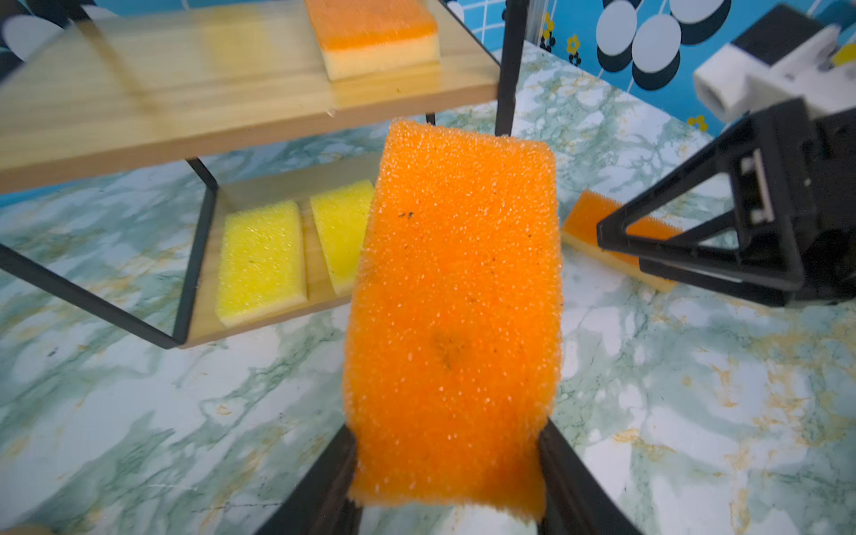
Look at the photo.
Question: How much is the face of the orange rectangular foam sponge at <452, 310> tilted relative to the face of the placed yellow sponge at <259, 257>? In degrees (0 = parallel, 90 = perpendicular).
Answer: 14 deg

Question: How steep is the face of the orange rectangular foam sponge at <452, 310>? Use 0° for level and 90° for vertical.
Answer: 14 deg

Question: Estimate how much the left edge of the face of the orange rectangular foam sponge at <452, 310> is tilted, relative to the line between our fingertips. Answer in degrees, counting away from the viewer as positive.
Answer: -2

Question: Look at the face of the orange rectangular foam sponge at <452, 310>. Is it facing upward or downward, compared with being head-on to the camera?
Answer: Up

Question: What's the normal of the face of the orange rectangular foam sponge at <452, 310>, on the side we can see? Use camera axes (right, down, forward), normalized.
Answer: [-0.01, -0.36, -0.93]

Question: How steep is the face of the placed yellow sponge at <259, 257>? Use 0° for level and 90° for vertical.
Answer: 0 deg

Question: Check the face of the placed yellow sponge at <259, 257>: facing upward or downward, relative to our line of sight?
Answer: Up

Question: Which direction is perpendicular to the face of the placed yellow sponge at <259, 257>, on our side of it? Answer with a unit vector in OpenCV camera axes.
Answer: [-0.06, -0.56, -0.82]

